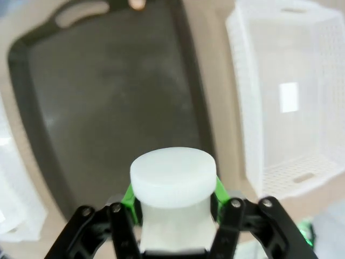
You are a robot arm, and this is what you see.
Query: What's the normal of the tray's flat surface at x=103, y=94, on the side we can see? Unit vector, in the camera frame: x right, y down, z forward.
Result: (0.09, 0.26, -0.96)
